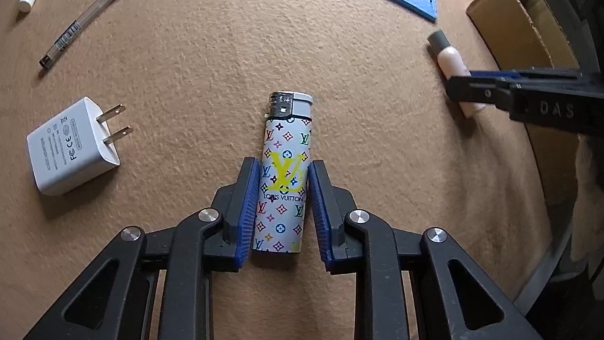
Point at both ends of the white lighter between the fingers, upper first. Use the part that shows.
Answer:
(290,91) and (278,254)
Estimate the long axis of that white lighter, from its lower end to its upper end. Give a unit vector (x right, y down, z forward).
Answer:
(0.05, -0.99, 0.14)
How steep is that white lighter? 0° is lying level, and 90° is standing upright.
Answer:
0°
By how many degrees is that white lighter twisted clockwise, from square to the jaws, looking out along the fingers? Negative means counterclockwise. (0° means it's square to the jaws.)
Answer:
5
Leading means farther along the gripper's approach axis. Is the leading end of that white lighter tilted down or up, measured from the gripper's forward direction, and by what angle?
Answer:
51° up
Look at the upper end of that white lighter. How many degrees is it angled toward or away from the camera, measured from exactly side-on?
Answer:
8° away from the camera
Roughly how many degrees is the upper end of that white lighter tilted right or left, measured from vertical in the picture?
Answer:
4° right
